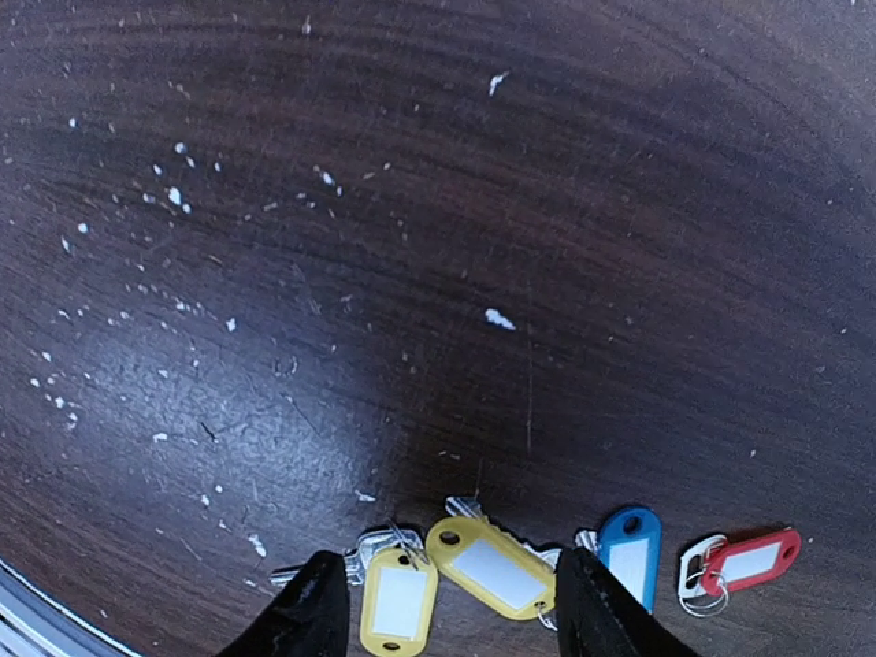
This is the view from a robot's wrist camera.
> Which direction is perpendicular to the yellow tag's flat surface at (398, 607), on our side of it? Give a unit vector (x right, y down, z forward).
[0.00, 0.08, -1.00]
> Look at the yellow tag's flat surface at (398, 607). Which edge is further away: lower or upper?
Lower.
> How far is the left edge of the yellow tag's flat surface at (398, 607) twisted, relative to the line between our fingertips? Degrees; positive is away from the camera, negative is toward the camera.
-1
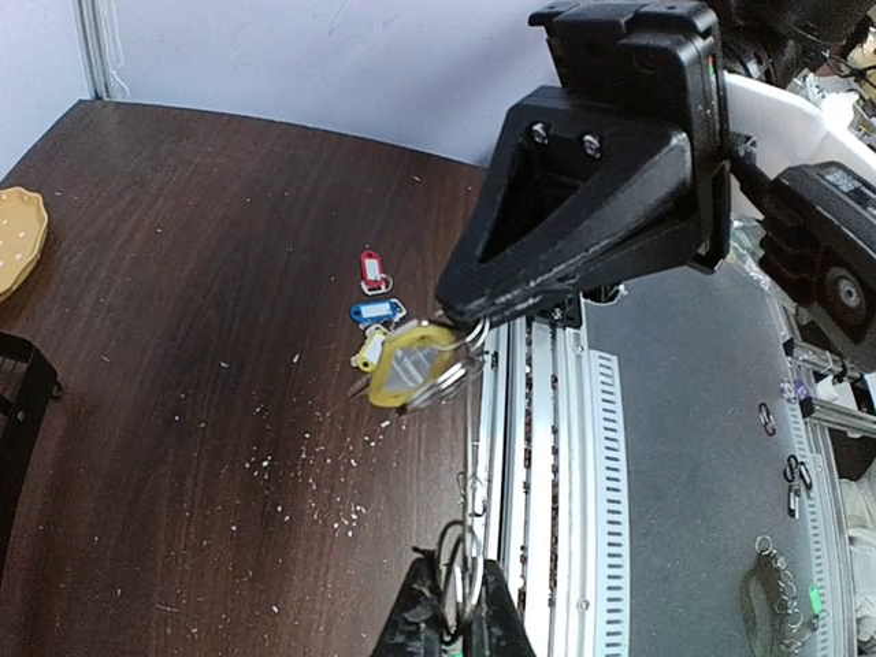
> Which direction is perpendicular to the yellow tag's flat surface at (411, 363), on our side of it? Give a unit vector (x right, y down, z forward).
[-0.28, -0.37, -0.89]
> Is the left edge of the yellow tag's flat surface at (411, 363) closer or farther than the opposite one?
Farther.
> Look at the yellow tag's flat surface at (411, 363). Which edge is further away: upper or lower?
Upper.
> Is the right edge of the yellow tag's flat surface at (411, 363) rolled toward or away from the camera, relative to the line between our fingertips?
Toward.
